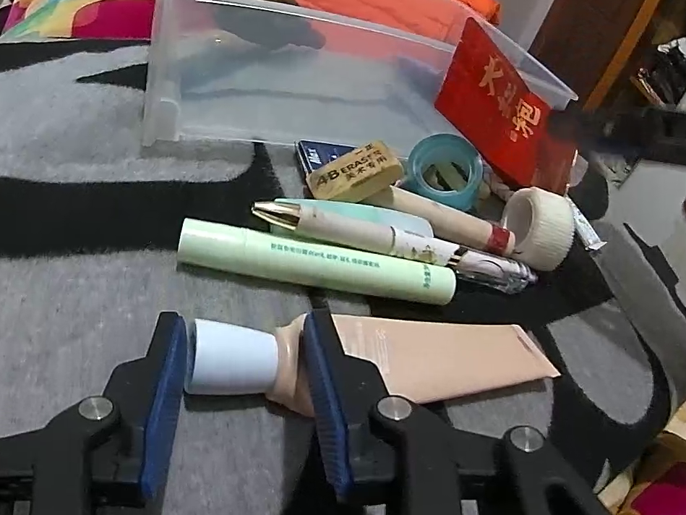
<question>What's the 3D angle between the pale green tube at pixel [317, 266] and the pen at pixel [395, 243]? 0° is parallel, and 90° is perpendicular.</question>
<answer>8°</answer>
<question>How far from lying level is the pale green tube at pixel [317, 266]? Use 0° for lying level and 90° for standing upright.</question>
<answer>1°</answer>
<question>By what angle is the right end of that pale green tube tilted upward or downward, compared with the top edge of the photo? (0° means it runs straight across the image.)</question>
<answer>10° downward</answer>
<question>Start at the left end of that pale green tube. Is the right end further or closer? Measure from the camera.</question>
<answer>further</answer>
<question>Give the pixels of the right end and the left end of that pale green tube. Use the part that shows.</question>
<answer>[455, 287] and [179, 241]</answer>
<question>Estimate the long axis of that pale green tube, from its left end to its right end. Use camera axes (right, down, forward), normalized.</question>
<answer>x=0.94, y=0.17, z=0.31</answer>
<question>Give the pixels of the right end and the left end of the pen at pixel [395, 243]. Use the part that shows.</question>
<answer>[536, 280] and [252, 206]</answer>
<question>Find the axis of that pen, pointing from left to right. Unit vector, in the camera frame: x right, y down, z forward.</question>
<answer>x=0.88, y=0.21, z=0.43</answer>
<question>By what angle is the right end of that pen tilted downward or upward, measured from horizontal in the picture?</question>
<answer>15° downward</answer>
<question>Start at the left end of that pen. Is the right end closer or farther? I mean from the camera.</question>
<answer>farther</answer>
